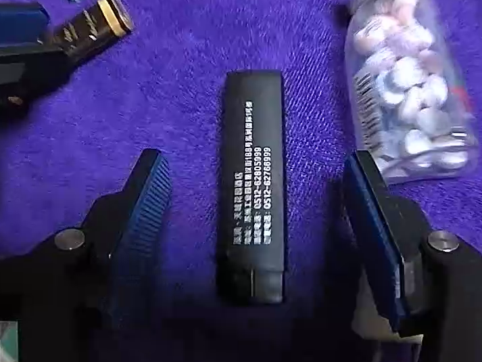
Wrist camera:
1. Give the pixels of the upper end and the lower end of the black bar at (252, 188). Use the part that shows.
(255, 70) and (249, 306)
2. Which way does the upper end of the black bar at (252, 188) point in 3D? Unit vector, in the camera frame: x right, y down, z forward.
(0.04, -0.97, 0.22)
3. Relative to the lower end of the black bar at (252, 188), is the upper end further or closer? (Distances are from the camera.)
Further
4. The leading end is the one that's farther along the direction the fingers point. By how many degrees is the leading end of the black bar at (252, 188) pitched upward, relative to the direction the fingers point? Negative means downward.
45
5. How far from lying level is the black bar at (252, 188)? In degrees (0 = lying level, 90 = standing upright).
2°
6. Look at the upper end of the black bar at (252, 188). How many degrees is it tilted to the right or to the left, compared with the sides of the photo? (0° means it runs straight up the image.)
To the right by 1°
